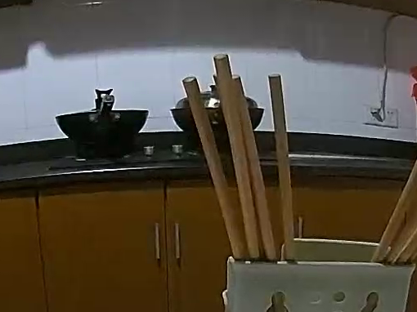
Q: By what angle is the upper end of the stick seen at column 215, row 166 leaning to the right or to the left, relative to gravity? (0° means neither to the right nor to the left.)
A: left by 15°
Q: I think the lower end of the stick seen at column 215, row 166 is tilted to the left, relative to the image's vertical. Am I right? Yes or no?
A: no
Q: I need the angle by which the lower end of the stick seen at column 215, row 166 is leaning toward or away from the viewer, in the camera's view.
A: away by 24°
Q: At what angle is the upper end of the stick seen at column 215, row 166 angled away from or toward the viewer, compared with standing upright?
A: toward by 21°
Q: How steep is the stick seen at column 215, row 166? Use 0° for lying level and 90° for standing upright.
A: 65°
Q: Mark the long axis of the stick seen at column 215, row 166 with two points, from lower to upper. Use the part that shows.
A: column 239, row 257 and column 187, row 77
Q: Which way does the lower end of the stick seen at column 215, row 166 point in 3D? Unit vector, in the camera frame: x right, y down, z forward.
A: x=0.25, y=0.90, z=0.37
